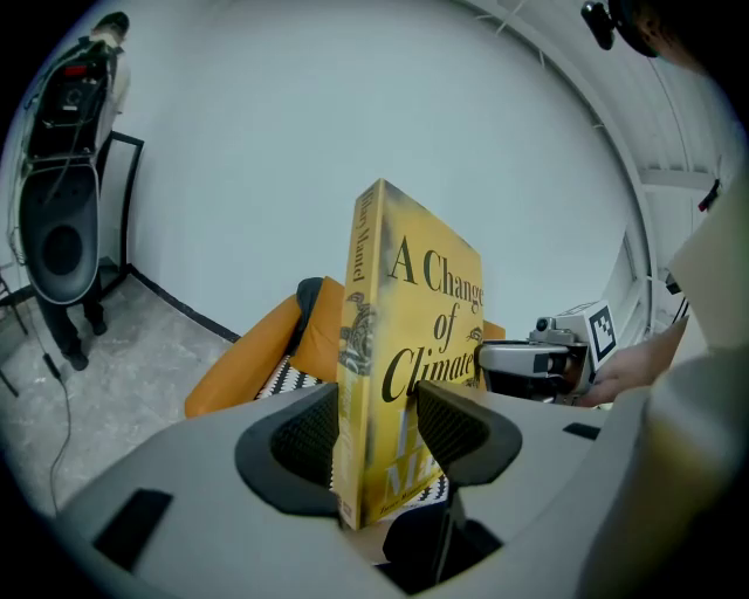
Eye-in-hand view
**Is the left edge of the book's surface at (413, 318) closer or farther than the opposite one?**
closer

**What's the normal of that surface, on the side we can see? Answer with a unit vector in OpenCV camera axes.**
(0.57, -0.06, -0.82)

